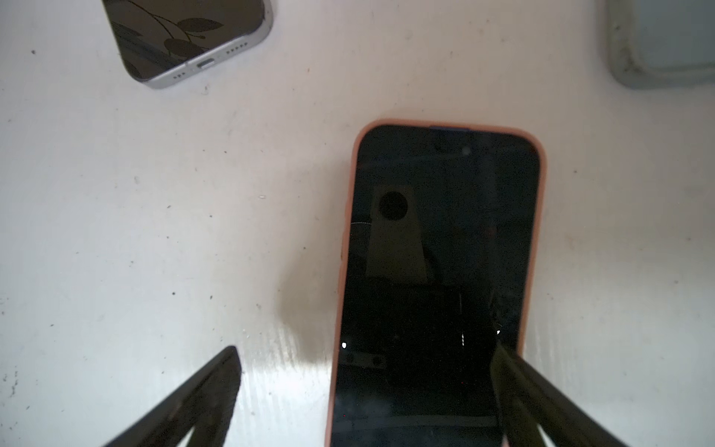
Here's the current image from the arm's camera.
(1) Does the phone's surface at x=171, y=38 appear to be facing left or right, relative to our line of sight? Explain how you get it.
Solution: Normal (right, down, forward): (-0.12, 0.06, -0.99)
Result: Left
